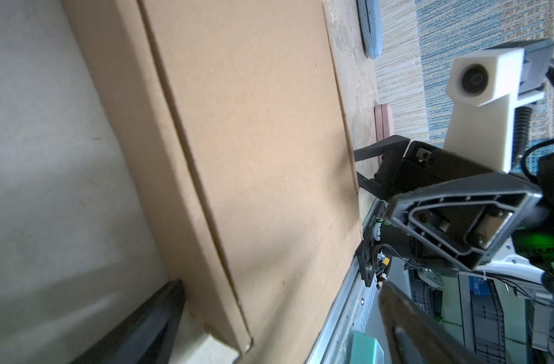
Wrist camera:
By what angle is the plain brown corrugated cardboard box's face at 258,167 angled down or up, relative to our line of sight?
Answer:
up by 5 degrees
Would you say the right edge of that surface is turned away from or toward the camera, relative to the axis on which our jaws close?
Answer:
away from the camera
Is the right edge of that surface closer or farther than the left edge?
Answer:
farther
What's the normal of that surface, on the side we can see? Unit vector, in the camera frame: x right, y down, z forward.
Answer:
[0.76, -0.01, -0.65]
